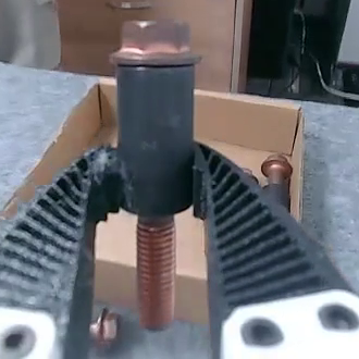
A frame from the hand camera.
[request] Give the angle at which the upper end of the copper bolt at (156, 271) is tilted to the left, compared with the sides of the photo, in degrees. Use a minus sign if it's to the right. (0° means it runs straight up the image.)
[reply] 0
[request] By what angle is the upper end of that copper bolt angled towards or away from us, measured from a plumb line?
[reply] 18° away
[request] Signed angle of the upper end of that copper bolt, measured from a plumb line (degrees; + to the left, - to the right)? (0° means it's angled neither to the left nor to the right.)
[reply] -4
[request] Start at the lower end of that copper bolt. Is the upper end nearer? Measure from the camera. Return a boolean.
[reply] true
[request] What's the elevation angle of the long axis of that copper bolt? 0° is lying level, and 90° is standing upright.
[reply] 72°
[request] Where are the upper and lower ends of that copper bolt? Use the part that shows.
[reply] (156, 217) and (156, 329)
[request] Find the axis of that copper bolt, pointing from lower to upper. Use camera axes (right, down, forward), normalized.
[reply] (0.01, -0.90, -0.43)
